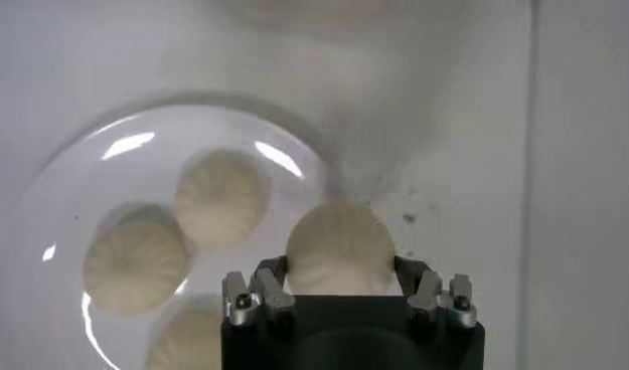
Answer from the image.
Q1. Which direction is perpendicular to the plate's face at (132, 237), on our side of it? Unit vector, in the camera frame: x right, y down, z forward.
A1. [0.23, -0.03, -0.97]

